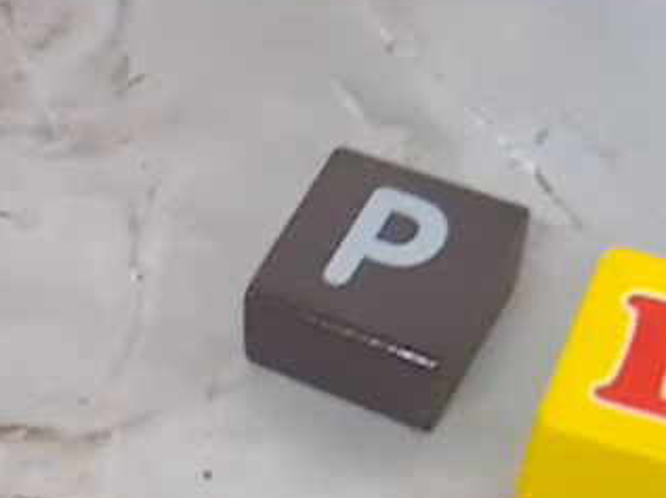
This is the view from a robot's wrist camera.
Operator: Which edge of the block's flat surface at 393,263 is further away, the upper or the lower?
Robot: the upper edge
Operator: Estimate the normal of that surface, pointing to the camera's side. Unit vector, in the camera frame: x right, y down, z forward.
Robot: (0.00, -0.67, -0.74)
